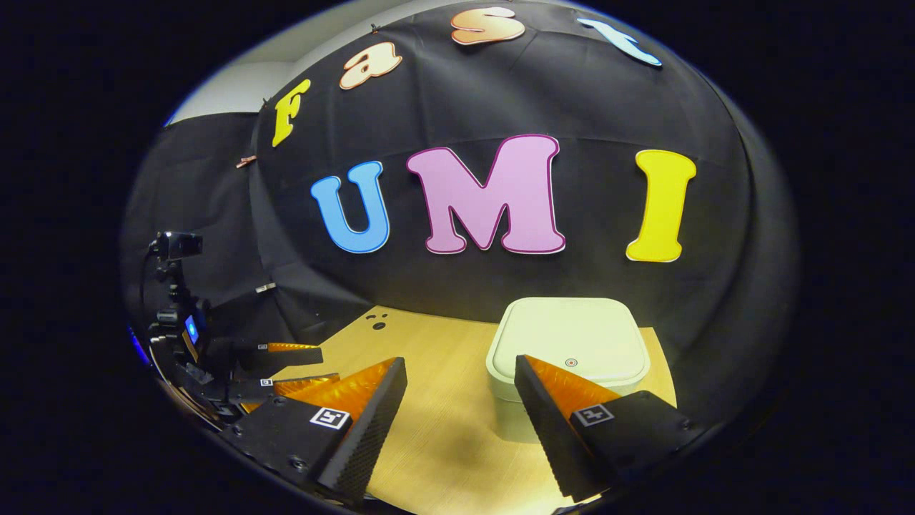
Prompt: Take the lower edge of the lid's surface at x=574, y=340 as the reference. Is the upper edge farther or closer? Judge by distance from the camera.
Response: farther

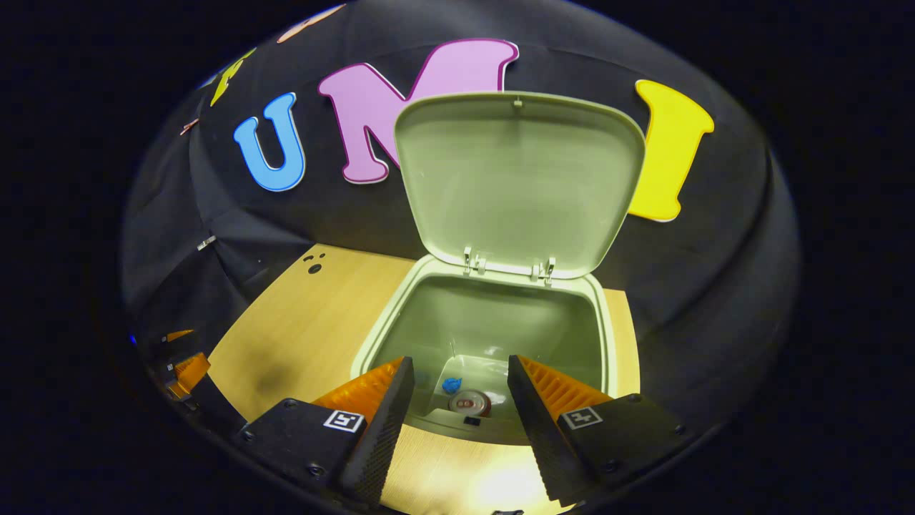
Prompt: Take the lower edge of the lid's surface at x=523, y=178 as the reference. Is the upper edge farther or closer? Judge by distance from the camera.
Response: closer

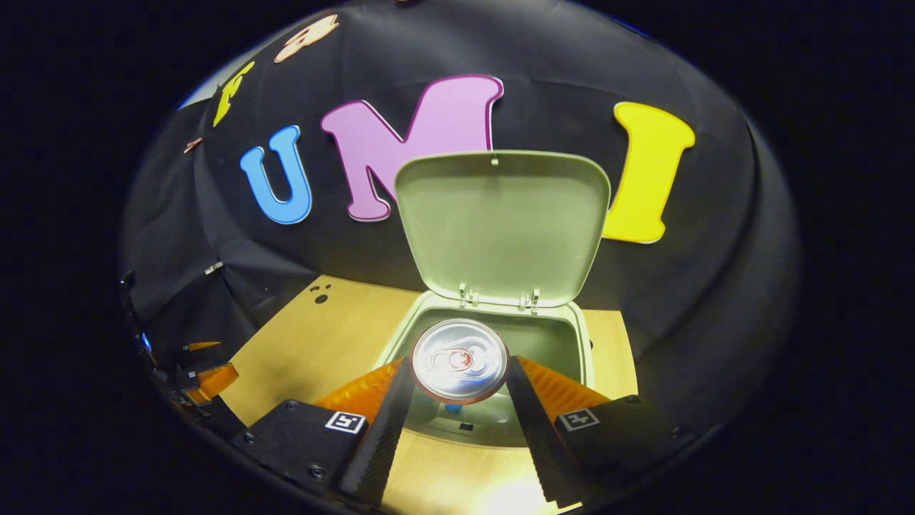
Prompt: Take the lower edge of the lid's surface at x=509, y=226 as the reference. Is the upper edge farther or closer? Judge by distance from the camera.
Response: closer

